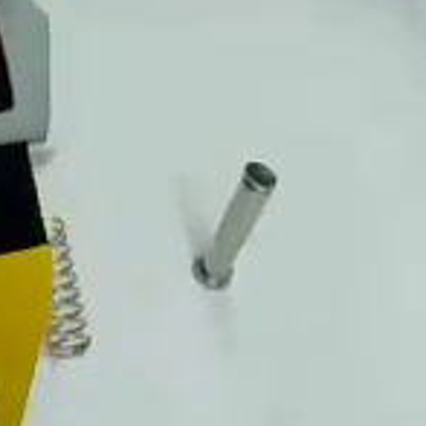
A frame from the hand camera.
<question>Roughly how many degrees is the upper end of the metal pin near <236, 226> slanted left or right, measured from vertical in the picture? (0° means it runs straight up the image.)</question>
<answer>right by 26 degrees</answer>
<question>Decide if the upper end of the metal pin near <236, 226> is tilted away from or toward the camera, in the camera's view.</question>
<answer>toward the camera</answer>
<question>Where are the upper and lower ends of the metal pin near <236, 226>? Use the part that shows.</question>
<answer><264, 166> and <206, 286></answer>
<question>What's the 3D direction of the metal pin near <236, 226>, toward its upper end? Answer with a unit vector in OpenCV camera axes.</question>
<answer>(0.27, -0.60, -0.75)</answer>
